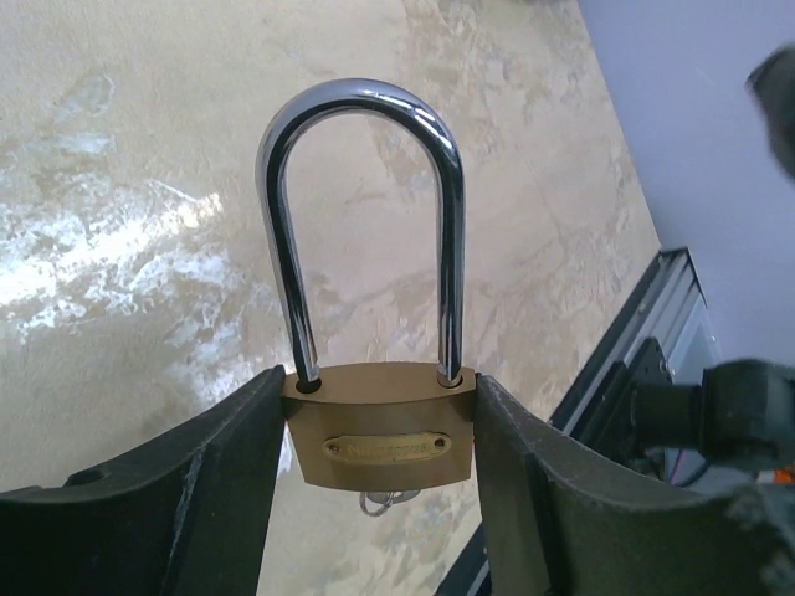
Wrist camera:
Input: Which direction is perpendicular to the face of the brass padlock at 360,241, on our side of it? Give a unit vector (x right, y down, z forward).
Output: (0.65, -0.12, -0.75)
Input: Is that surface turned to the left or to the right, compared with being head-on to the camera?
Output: right
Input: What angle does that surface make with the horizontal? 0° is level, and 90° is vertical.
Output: 0°
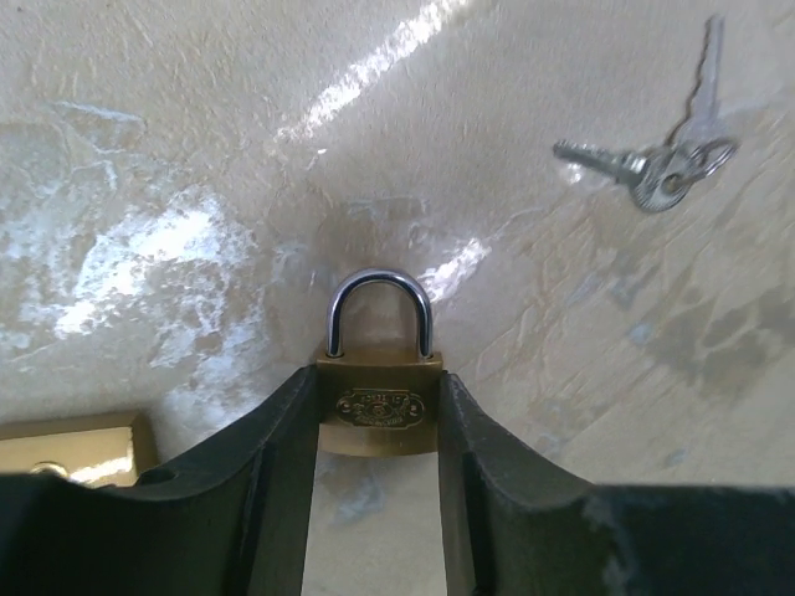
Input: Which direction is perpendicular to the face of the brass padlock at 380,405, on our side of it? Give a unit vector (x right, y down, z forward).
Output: (-0.01, 0.19, -0.98)
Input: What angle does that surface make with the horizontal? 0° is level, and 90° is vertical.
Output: 8°
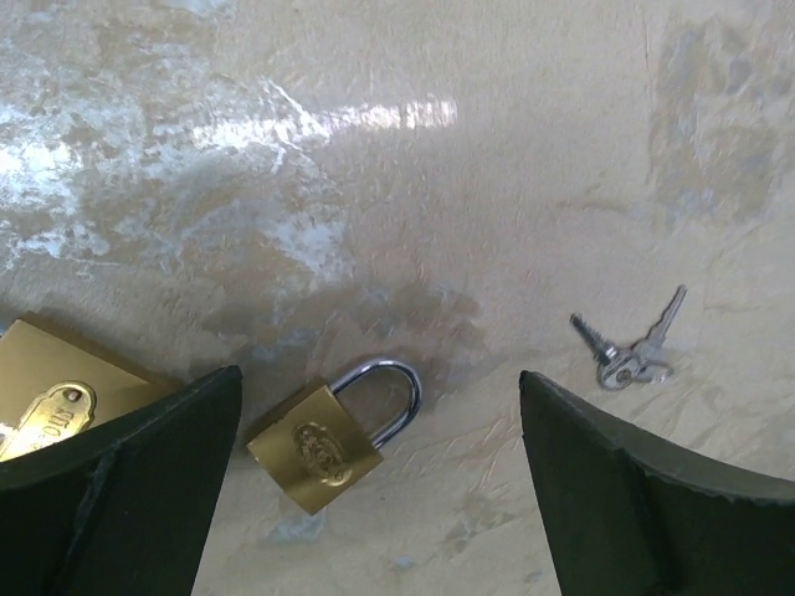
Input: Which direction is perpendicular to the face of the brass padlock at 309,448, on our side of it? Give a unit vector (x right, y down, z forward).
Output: (0.35, 0.11, -0.93)
